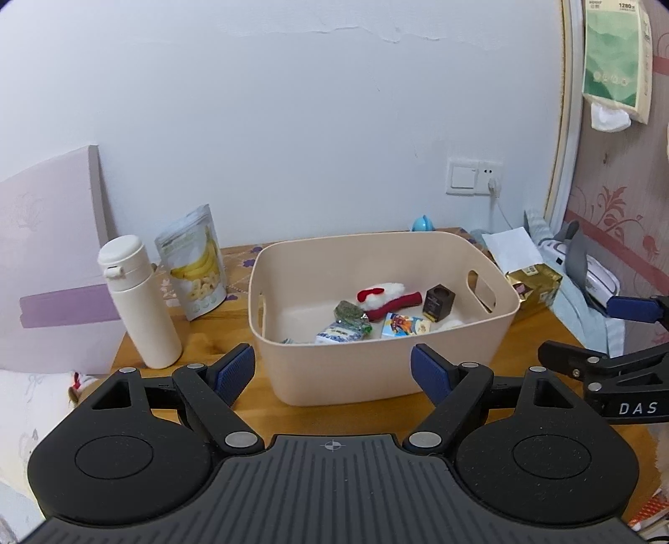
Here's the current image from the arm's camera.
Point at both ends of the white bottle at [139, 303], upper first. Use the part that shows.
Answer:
[116, 237] and [168, 367]
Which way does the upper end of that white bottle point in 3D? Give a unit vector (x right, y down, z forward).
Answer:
[0.01, -0.84, -0.54]
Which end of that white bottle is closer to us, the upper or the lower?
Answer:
upper
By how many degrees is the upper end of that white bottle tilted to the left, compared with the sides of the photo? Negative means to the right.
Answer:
22
